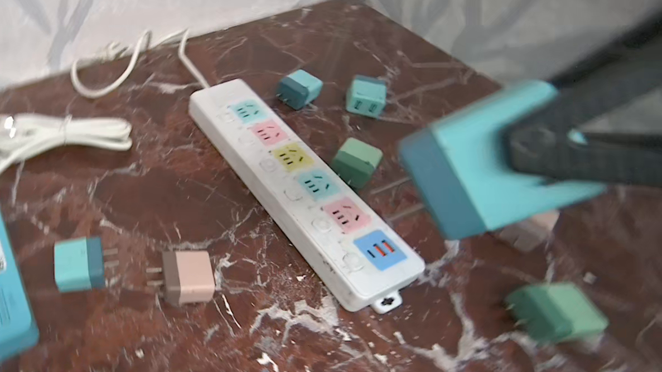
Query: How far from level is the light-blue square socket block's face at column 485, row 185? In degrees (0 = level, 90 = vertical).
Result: 61°
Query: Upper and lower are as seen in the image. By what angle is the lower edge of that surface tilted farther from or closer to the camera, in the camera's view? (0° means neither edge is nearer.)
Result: farther by 15°
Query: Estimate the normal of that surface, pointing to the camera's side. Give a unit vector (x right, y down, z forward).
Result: [-0.04, 0.24, -0.97]
